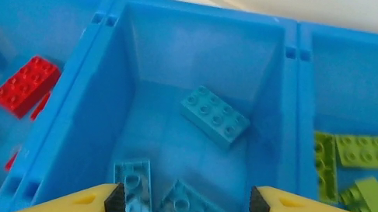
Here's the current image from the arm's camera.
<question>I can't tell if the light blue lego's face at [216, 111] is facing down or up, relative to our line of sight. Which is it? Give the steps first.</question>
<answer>Normal (right, down, forward): [0.07, -0.51, -0.86]
Result: Up.</answer>
